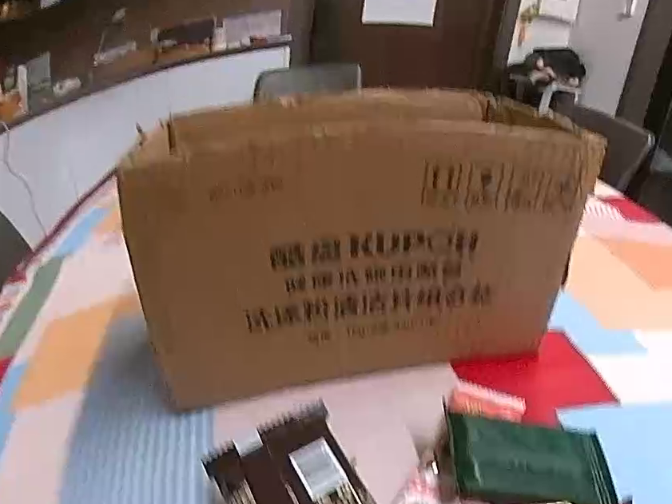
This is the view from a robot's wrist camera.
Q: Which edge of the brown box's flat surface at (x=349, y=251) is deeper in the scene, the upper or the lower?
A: lower
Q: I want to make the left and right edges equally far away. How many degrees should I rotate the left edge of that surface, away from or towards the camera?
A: turn it away from the camera by 10 deg
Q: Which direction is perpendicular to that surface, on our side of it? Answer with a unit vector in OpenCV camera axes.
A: [0.14, 0.44, -0.89]
